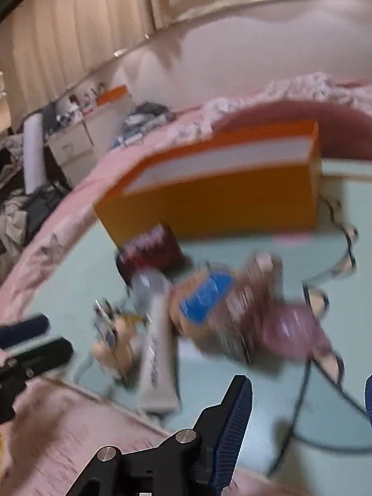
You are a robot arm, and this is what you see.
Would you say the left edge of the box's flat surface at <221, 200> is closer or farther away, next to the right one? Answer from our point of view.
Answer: farther away
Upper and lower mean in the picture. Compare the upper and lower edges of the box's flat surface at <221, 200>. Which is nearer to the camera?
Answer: the upper edge
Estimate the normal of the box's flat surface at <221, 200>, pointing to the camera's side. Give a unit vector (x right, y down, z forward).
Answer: (-0.36, 0.66, -0.66)
